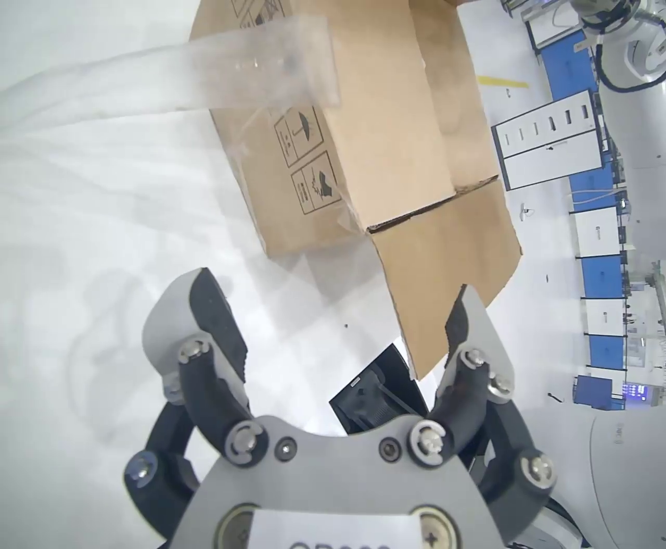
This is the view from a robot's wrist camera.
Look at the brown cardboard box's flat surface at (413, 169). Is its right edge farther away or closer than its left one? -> Farther away.
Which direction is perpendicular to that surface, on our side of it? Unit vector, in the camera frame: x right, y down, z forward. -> (0.61, -0.01, -0.80)
